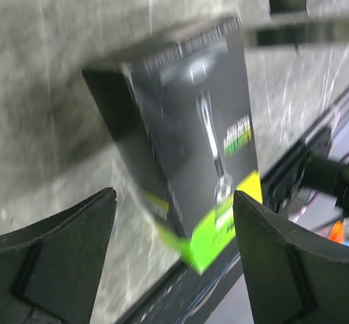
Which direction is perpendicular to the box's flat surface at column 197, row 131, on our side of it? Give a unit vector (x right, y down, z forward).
(0.64, 0.29, -0.71)
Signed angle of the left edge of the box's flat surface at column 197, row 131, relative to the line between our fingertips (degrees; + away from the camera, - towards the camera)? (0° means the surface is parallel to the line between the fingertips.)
-43
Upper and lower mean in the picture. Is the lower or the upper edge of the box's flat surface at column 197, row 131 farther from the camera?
the lower edge
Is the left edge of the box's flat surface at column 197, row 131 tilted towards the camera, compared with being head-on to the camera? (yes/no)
yes
